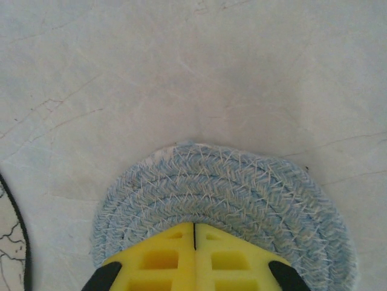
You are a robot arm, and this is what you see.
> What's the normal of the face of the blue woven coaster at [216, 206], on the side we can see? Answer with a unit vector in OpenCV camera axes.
[-0.23, 0.22, -0.95]
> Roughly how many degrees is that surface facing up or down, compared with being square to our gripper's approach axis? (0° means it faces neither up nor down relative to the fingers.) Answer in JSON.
{"direction": "up", "degrees": 13}
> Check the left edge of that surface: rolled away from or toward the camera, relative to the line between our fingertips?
away
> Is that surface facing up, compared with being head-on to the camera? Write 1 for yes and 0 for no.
0
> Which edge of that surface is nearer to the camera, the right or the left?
the right edge
